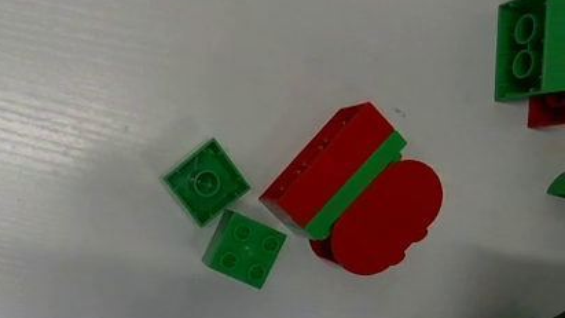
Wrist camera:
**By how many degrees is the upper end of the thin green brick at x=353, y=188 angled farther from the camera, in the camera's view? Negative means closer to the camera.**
15

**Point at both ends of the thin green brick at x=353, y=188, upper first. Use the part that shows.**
x=402, y=136 and x=309, y=236

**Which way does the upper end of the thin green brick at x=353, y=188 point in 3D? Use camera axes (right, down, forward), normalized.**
x=0.65, y=-0.73, z=0.22

